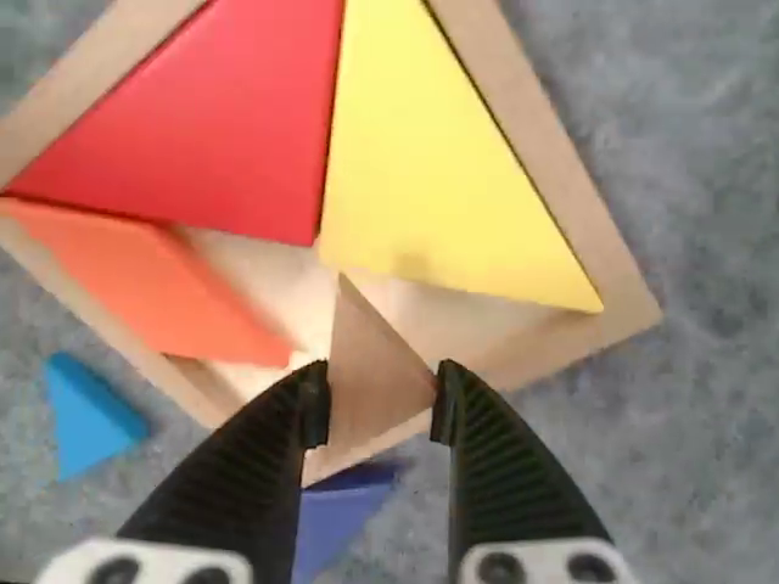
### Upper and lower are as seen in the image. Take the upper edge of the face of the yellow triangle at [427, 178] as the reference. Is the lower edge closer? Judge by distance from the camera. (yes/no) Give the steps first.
Normal (right, down, forward): (-0.02, 0.49, -0.87)
Result: No.

